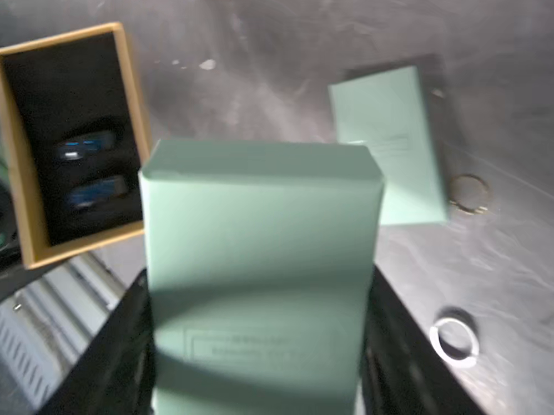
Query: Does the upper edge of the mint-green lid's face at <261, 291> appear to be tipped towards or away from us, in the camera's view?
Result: towards
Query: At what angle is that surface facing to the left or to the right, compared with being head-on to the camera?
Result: right by 1°
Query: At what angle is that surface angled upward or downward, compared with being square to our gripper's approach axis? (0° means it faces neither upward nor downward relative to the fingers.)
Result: up by 13°
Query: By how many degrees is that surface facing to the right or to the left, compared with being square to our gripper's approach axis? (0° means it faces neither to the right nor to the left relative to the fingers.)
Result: left by 1°
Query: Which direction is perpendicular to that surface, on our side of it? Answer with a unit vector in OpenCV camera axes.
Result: x=0.06, y=0.52, z=-0.85
